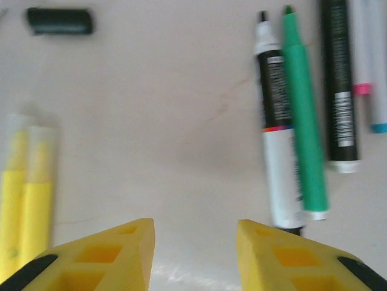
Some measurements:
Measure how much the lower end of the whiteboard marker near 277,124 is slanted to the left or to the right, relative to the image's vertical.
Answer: Right by 7°.
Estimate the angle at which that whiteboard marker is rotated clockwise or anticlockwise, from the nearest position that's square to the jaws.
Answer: Anticlockwise by 8°.
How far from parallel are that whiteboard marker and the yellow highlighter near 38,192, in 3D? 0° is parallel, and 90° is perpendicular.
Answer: 11°.
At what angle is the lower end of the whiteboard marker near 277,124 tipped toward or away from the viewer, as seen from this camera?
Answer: 0°.
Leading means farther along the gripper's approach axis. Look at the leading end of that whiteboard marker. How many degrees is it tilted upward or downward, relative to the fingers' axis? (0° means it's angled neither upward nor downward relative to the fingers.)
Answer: Up by 66°.
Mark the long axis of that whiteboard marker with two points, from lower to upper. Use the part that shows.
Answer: 289,234 and 264,11
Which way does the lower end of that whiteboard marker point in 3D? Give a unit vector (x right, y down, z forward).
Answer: [0.13, 0.99, 0.05]
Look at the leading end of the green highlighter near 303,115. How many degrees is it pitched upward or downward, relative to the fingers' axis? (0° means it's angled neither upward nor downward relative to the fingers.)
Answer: Up by 63°.
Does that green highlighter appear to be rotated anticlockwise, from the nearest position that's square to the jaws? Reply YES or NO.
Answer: YES
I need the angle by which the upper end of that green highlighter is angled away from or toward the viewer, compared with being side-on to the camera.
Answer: Away by 4°.
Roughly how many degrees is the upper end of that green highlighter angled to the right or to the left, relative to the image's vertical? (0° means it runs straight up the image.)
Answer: Left by 8°.
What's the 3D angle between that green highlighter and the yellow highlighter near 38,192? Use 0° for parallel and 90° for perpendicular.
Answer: 10°.
